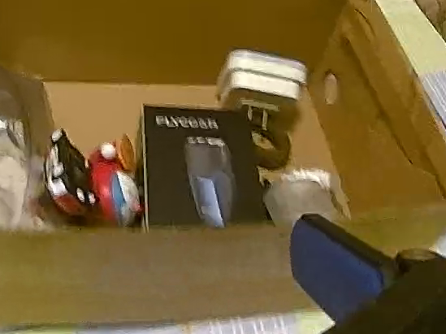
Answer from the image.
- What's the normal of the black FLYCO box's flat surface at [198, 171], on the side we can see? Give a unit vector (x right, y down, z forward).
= [0.23, -0.58, -0.79]
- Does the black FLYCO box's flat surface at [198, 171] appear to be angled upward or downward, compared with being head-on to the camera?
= Up.
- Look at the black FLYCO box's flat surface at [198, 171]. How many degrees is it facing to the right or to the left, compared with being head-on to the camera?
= Right by 14 deg.
